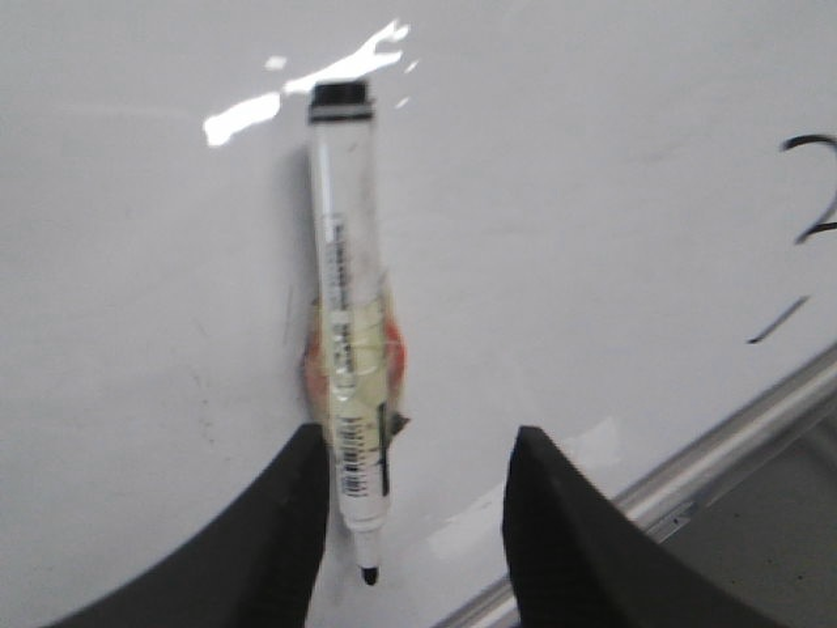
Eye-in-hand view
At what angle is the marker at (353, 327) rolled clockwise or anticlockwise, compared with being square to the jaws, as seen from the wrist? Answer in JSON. {"direction": "anticlockwise", "degrees": 4}
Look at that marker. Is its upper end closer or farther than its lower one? Closer.
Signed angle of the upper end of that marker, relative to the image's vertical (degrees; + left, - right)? 3
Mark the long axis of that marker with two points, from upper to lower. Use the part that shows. (337, 82) and (368, 584)
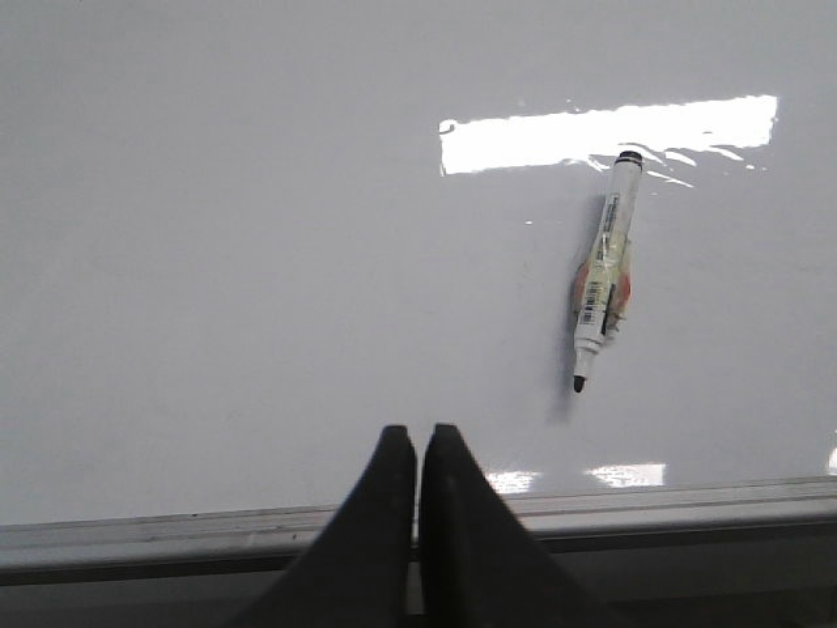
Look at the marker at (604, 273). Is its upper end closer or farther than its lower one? Farther.
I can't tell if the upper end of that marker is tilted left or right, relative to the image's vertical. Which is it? Right.
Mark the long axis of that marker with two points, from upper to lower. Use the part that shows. (631, 151) and (579, 392)
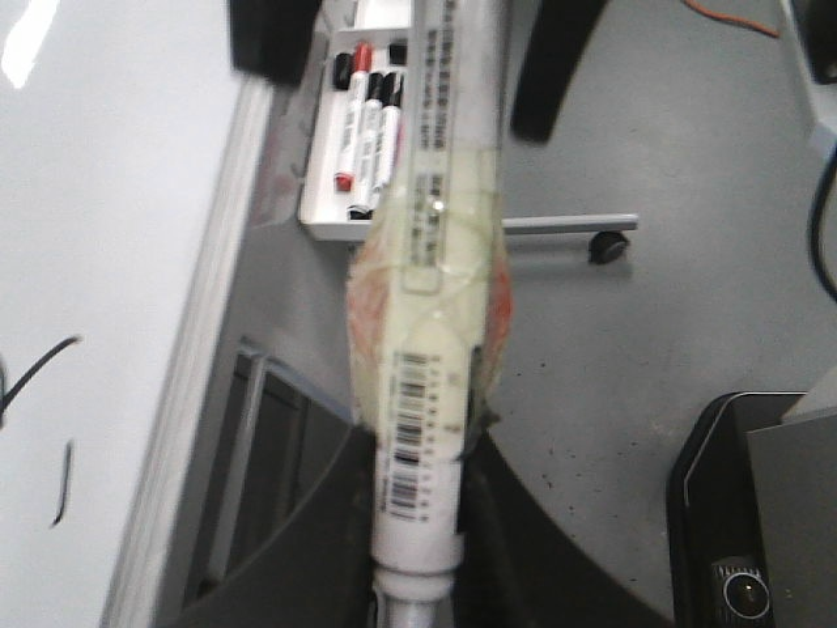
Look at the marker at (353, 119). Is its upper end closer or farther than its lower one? Farther.
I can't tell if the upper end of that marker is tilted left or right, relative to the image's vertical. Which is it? Right.
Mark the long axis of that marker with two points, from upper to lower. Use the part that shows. (365, 41) and (341, 191)
